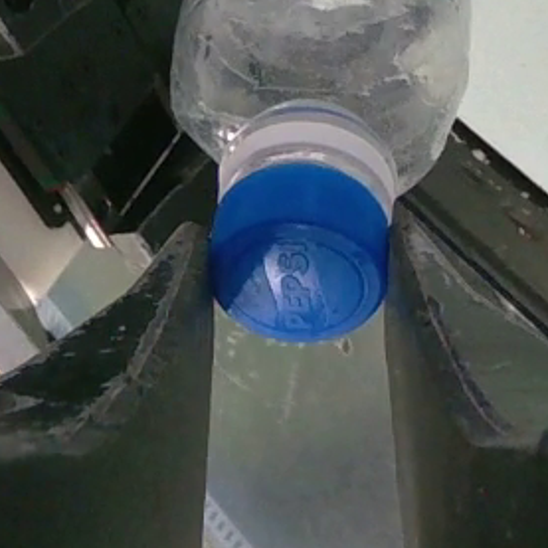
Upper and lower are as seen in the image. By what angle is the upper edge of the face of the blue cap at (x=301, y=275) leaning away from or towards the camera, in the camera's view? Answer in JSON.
{"direction": "towards", "degrees": 32}
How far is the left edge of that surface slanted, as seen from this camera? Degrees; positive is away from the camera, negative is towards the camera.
5
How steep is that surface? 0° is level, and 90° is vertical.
37 degrees
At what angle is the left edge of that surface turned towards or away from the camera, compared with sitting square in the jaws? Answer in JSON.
{"direction": "away", "degrees": 3}
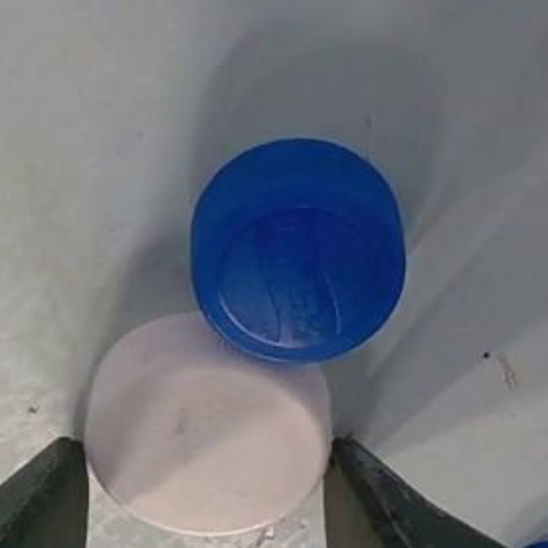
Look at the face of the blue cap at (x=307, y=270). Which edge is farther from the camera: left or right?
Right
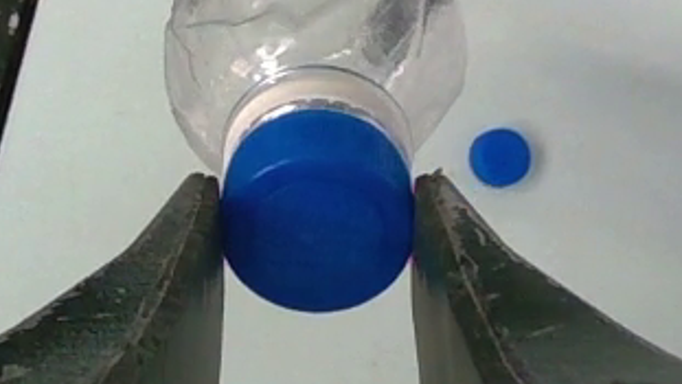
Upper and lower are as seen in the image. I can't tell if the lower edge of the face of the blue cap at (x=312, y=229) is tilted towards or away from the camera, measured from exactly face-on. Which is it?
Away
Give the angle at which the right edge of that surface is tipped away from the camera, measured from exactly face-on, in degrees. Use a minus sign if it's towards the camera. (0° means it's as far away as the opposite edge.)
2
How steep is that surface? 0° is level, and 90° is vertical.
33 degrees
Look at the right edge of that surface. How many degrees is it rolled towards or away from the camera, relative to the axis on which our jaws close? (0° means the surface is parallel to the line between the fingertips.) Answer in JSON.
{"direction": "away", "degrees": 3}
